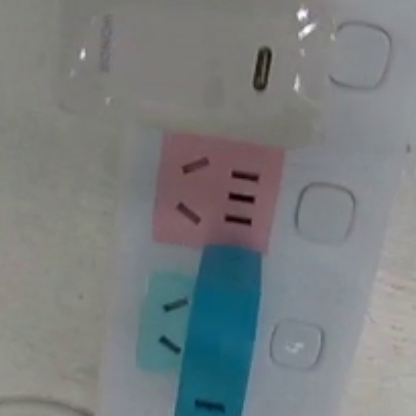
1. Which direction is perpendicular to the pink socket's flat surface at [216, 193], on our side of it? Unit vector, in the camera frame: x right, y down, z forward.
x=-0.09, y=0.25, z=-0.96
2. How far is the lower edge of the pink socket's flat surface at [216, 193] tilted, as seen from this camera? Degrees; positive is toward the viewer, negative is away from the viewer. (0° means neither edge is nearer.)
-13
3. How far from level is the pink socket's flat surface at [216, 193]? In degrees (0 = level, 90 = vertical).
1 degree
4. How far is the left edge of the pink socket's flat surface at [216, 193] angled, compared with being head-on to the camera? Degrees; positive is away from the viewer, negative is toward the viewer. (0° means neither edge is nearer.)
5
